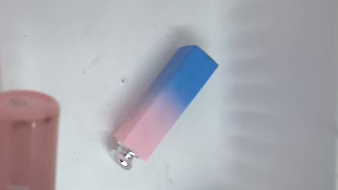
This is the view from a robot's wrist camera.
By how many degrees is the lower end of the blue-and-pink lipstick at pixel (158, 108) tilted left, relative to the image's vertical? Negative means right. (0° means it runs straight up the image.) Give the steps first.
Ends: lower (117, 161); upper (204, 50)
Result: 38
